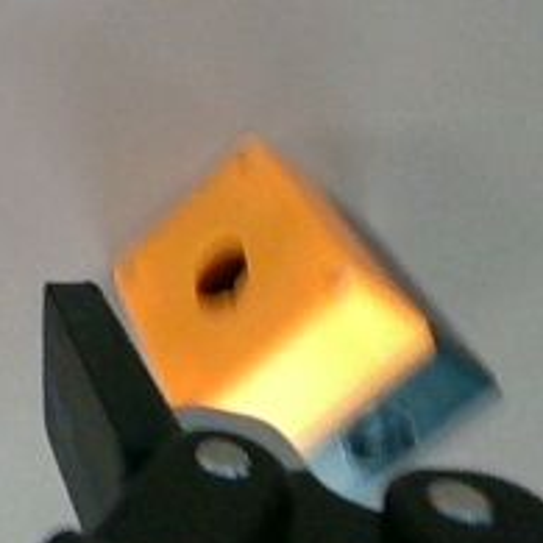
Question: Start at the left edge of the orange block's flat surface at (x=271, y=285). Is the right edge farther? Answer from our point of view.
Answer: No

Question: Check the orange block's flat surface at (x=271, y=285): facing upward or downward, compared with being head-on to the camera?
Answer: Upward

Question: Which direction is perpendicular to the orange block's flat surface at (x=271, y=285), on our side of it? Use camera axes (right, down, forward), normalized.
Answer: (-0.58, -0.44, -0.69)

